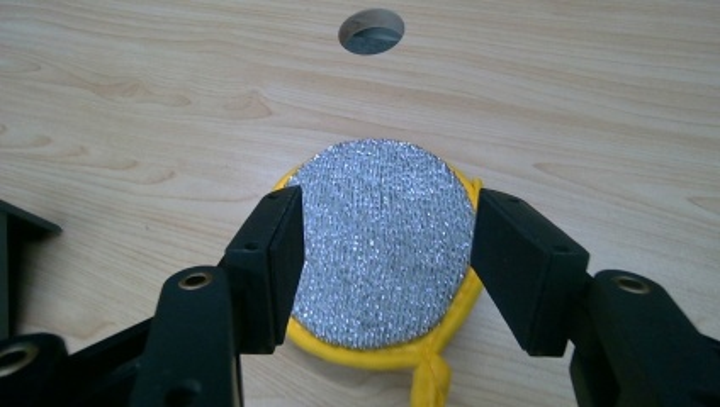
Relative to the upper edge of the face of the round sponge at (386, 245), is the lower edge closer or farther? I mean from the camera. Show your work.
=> Normal (right, down, forward): (-0.14, -0.42, -0.90)
Result: closer
